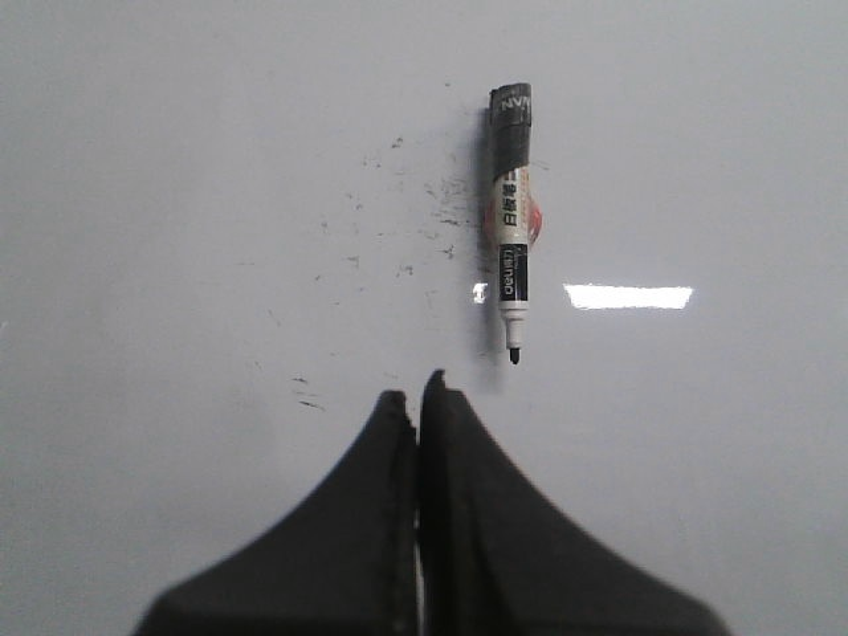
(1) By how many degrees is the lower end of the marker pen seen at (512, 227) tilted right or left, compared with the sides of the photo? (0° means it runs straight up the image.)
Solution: 1° right
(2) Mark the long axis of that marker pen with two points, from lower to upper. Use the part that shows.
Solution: (514, 363) and (511, 85)
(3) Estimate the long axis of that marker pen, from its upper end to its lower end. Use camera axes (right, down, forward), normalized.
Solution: (0.00, 1.00, -0.02)
